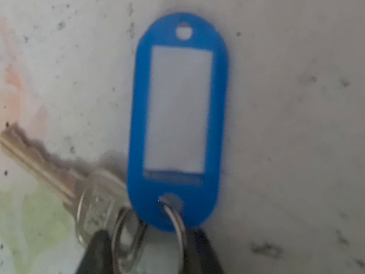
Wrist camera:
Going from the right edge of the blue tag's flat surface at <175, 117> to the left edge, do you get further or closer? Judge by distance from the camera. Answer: further
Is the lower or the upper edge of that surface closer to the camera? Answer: the upper edge
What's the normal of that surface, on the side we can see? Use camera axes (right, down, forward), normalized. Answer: x=-0.23, y=0.28, z=-0.93
